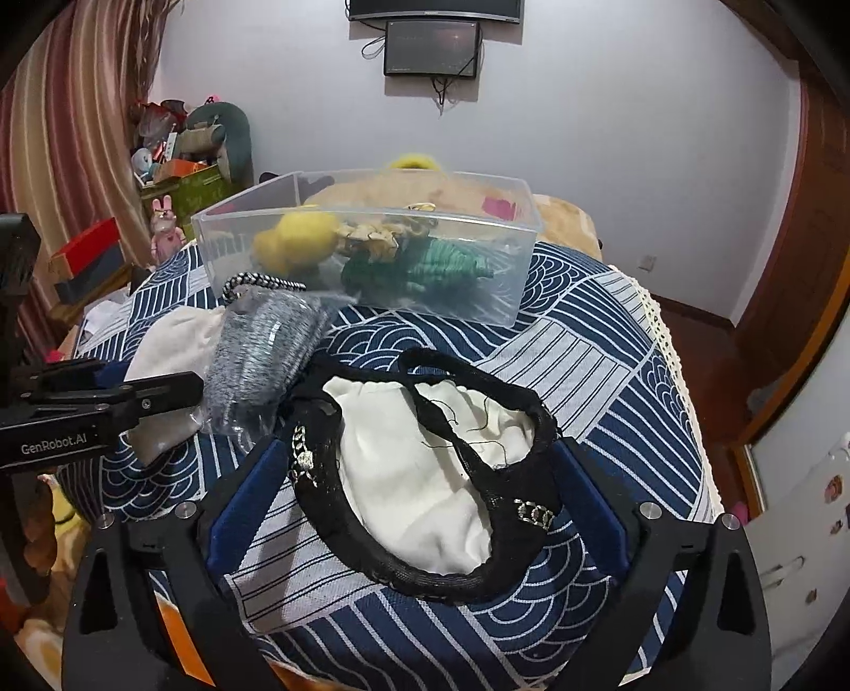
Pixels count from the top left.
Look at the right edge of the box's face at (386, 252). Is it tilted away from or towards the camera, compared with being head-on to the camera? Towards
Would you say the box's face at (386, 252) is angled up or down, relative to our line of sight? Down
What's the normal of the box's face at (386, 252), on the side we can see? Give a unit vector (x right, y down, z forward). (-0.20, 0.65, -0.73)
